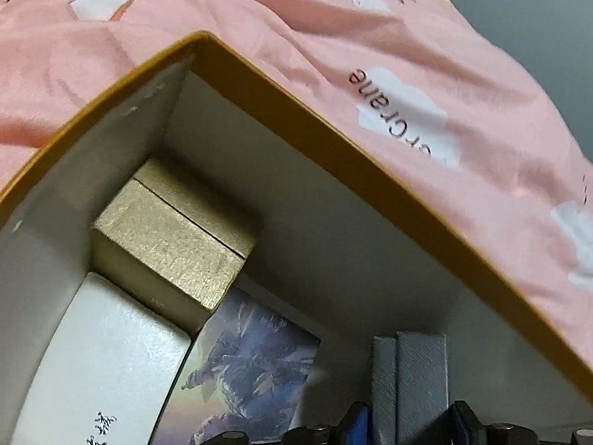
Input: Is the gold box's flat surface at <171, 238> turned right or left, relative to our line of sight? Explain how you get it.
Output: Normal (right, down, forward): [0.46, -0.38, -0.81]
Result: right
